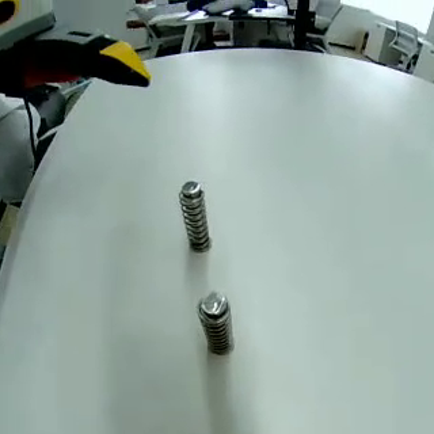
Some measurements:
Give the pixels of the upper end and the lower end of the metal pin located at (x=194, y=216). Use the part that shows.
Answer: (x=188, y=181) and (x=201, y=252)
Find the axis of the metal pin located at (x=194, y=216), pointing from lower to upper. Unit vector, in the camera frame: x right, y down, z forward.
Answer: [-0.06, -0.68, -0.73]
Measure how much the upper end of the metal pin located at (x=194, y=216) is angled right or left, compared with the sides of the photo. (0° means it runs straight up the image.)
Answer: left by 10°
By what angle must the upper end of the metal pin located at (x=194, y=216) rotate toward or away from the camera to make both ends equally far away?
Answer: turn it away from the camera by 47°
